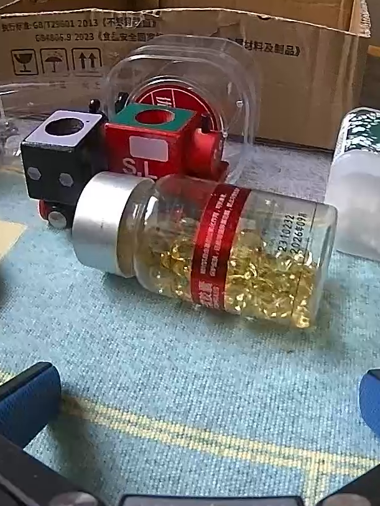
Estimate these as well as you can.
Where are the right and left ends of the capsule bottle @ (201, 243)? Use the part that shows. (326, 276) and (75, 211)
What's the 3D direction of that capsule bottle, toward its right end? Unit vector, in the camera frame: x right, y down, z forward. x=0.93, y=0.25, z=-0.28
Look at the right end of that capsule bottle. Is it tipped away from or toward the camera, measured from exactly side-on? Toward.
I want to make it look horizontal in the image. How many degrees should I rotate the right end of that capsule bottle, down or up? Turn it 14° up.
